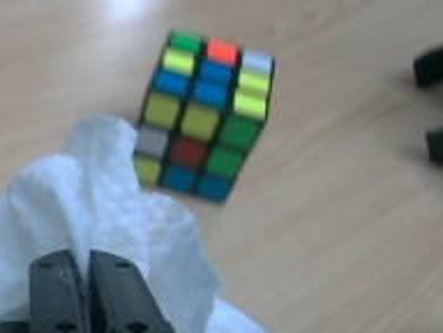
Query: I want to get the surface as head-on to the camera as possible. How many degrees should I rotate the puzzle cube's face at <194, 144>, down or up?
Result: turn it 36° up
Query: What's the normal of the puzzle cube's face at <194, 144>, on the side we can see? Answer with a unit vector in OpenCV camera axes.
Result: [-0.07, 0.61, -0.79]
